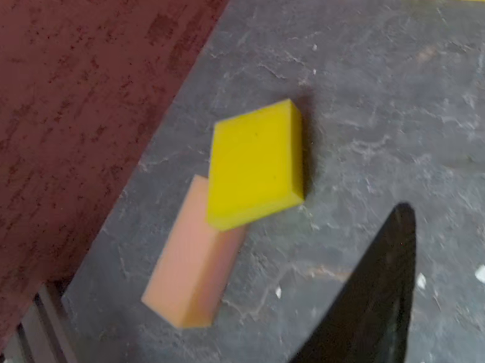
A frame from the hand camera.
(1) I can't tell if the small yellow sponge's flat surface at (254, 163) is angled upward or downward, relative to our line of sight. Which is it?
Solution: Up.
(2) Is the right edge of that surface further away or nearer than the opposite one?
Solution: Nearer.
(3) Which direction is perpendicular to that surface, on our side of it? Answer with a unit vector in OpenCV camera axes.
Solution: (-0.49, -0.33, -0.80)
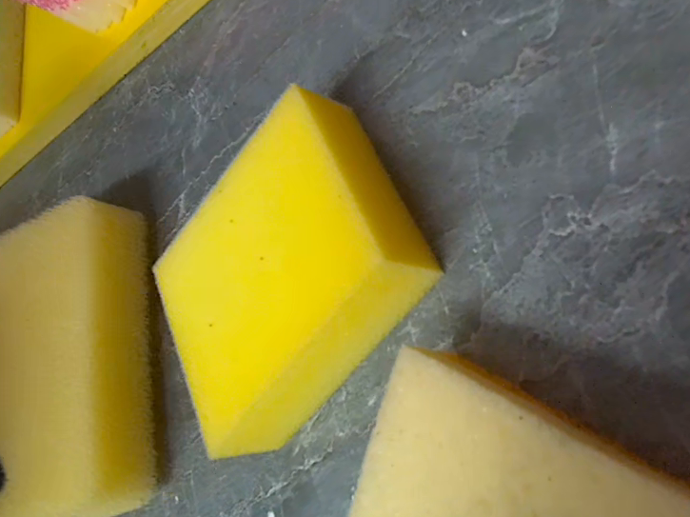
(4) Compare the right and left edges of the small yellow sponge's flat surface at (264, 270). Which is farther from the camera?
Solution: Left.
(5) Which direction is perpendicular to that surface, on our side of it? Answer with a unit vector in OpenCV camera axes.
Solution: (-0.71, -0.15, -0.69)
